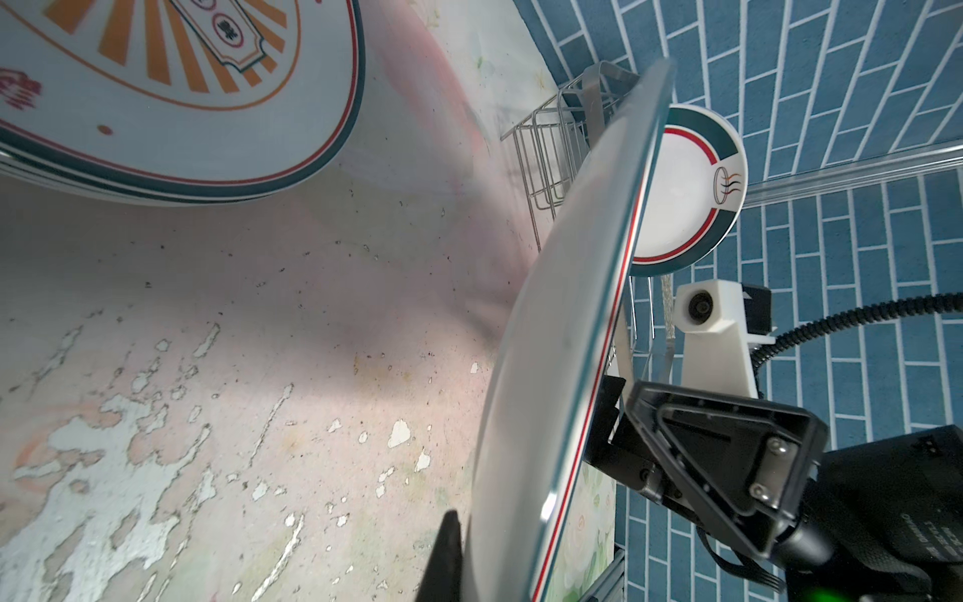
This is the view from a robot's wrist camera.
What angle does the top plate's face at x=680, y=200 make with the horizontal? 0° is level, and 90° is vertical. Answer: 76 degrees
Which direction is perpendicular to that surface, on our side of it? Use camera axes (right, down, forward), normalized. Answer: x=-0.31, y=0.34, z=-0.89
